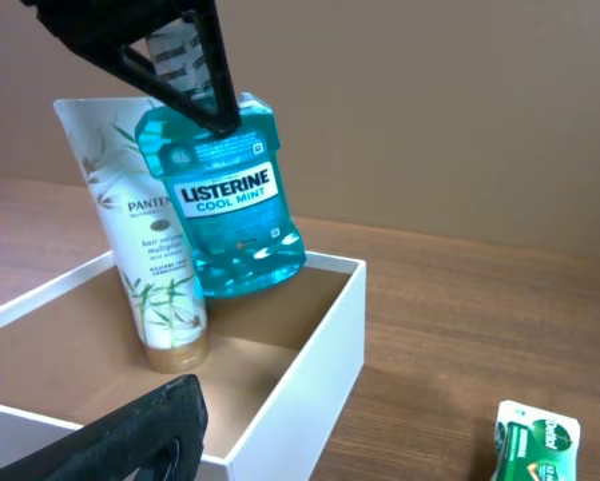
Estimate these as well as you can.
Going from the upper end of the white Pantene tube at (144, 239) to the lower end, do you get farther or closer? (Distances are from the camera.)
farther
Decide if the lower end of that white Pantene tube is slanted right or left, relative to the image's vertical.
right
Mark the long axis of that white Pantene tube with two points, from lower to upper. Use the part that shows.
(191, 367) and (91, 97)
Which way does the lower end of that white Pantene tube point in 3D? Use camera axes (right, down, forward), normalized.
(0.17, 0.89, 0.41)
